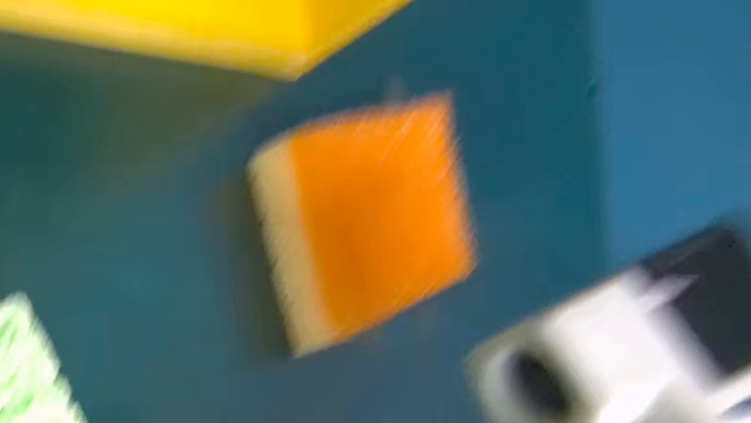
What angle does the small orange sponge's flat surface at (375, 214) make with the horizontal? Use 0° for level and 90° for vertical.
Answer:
3 deg
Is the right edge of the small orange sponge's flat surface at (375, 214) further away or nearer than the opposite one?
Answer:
further away
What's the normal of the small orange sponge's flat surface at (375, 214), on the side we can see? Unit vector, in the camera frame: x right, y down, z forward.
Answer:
[0.84, -0.26, -0.47]
